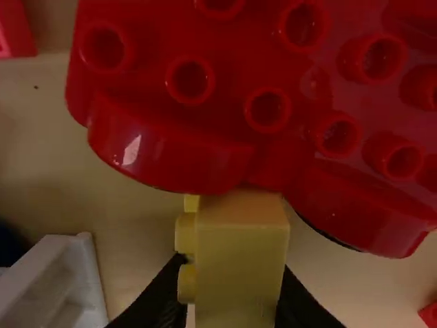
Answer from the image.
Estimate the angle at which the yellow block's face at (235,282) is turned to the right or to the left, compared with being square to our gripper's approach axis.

To the right by 1°.

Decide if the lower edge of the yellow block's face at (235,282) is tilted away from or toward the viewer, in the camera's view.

Away from the viewer.

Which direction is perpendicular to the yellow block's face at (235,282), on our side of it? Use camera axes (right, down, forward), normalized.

[0.01, 0.31, -0.95]

